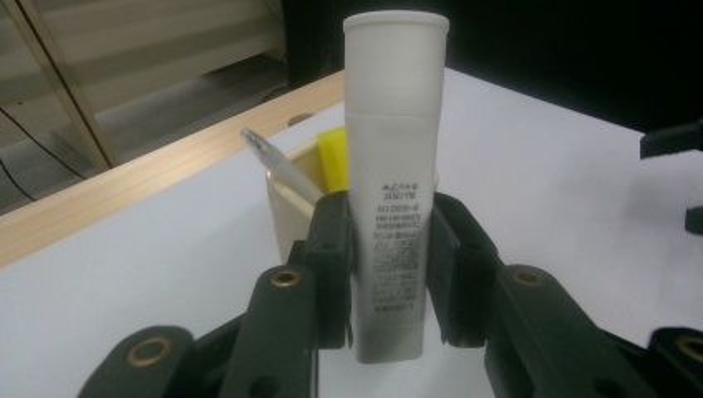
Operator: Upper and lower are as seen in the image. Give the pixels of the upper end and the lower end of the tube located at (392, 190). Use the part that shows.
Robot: (398, 11) and (385, 364)
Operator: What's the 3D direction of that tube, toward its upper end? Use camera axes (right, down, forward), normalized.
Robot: [0.00, -0.96, -0.27]
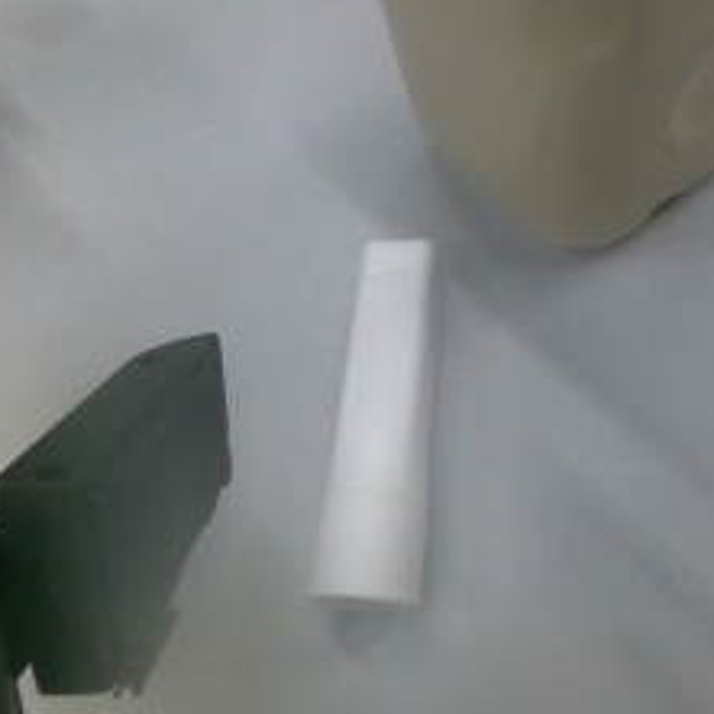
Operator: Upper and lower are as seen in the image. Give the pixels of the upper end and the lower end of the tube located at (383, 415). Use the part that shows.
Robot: (404, 237) and (360, 604)
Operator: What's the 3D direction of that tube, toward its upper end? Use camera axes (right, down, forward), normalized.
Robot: [0.13, -0.90, 0.43]
